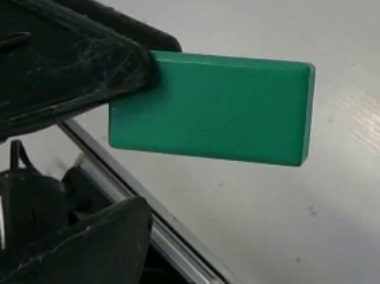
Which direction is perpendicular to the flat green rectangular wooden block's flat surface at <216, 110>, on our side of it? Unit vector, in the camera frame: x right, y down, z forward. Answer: [-0.33, 0.11, -0.94]
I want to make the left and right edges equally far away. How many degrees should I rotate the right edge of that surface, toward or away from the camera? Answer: Turn it 17 degrees away from the camera
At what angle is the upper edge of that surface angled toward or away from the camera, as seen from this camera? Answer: 3 degrees toward
